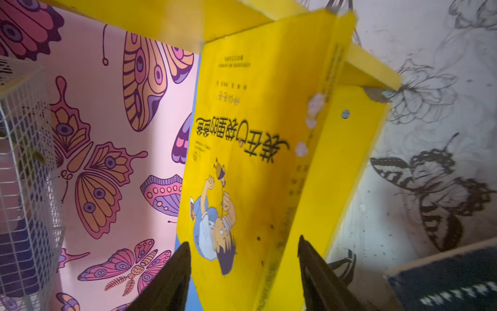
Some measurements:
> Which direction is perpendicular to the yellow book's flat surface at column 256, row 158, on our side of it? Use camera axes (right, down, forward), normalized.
[-0.79, -0.02, -0.62]
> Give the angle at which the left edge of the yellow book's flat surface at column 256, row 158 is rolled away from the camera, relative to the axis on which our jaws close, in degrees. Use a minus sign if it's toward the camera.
54
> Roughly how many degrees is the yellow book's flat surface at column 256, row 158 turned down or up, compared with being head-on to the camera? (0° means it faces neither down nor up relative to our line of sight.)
1° up.
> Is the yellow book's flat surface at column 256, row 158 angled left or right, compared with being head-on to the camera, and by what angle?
49° left.
